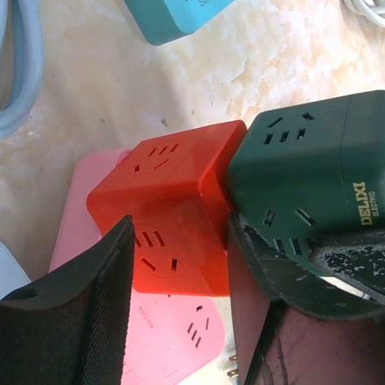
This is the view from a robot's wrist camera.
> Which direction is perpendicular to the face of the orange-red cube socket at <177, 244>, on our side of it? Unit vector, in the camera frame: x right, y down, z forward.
(-0.40, 0.43, -0.81)
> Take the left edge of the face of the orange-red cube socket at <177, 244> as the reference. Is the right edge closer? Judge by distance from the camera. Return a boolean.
true
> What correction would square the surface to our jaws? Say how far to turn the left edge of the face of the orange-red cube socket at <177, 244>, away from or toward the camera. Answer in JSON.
{"turn": "toward", "degrees": 25}
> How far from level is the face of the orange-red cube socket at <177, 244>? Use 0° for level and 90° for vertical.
67 degrees
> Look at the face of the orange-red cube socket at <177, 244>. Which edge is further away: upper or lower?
lower
